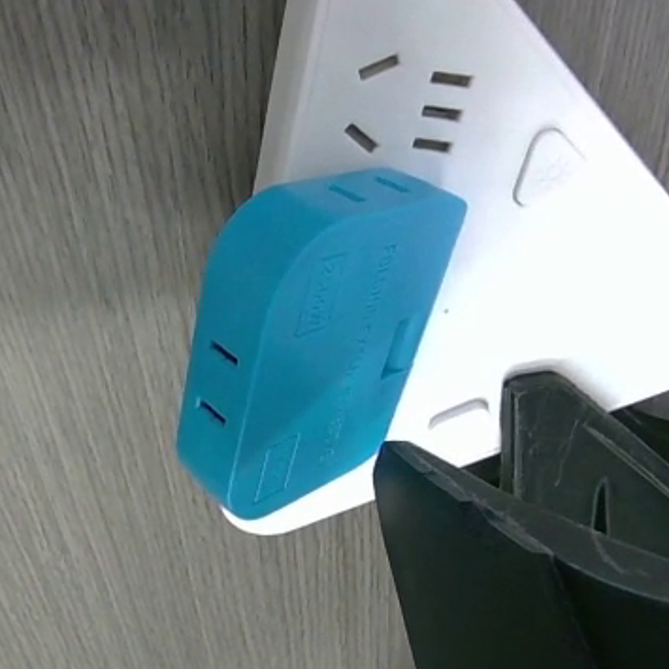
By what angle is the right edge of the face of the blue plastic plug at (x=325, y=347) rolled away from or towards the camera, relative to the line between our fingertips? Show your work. Normal (right, down, forward): (0.73, 0.45, -0.51)
Line between the fingertips: (0.98, 0.00, 0.22)
Result: 37° away from the camera
